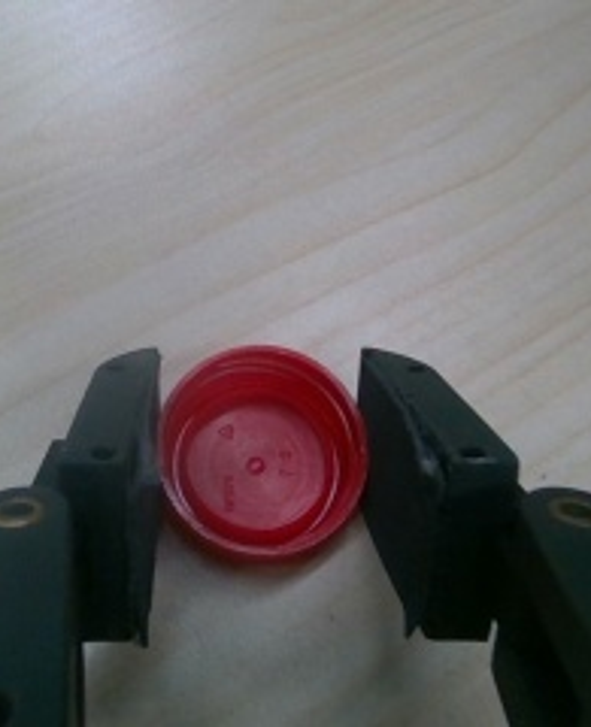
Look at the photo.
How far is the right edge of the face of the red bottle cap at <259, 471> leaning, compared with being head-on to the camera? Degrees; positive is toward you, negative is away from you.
-6
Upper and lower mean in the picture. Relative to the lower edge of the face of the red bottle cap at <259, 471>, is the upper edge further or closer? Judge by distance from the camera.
Further
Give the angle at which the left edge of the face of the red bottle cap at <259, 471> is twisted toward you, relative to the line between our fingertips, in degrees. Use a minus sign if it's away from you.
0
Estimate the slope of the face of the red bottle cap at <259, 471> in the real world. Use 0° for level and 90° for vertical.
1 degree
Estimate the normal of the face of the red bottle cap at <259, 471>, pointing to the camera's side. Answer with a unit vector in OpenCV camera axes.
(0.14, -0.44, -0.89)
